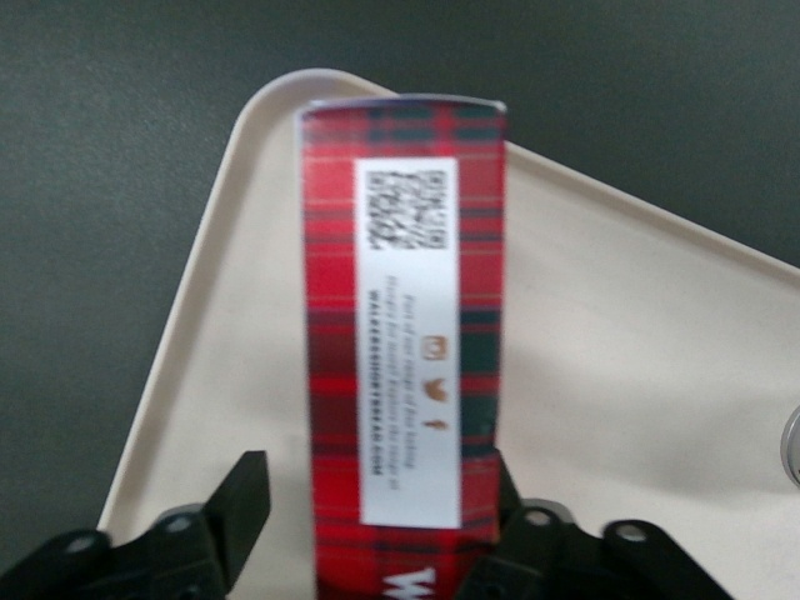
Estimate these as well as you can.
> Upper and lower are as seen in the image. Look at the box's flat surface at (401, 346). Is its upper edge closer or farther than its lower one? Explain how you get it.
Normal (right, down, forward): x=-0.10, y=0.13, z=-0.99
Result: closer
